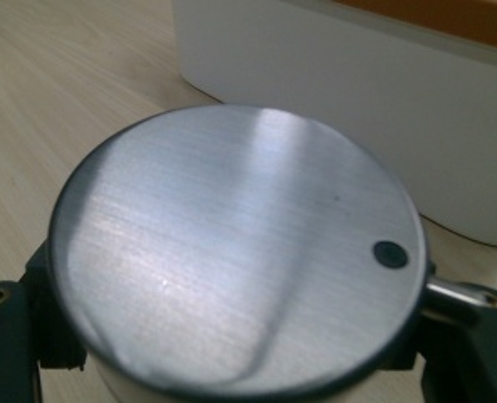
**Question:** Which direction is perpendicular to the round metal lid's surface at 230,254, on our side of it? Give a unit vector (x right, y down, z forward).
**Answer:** [0.16, -0.58, -0.80]

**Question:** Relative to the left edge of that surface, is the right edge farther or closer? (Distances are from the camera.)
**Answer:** Farther

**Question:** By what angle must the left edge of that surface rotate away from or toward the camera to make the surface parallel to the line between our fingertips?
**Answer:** 0°

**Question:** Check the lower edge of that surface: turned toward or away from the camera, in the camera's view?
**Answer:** Toward the camera

